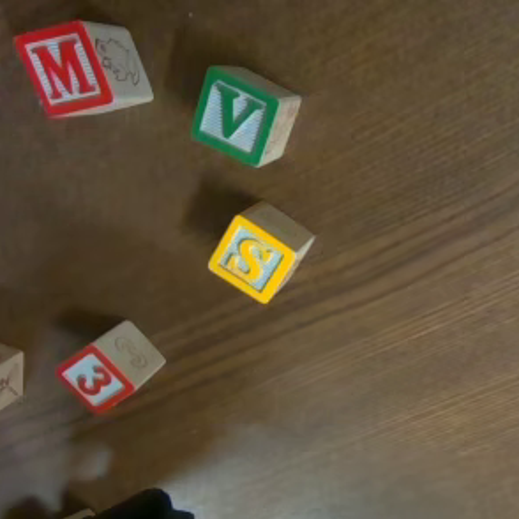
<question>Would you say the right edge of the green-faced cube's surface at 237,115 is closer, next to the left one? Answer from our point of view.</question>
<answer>yes</answer>
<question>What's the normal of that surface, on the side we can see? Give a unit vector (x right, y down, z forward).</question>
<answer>[-0.35, 0.31, -0.88]</answer>
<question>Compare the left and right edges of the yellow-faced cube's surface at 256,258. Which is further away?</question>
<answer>the left edge</answer>
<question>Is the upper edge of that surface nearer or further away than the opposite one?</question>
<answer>nearer</answer>
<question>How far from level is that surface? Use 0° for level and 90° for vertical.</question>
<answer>1°</answer>
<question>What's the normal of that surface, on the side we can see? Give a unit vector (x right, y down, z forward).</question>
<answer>[-0.35, 0.29, -0.89]</answer>
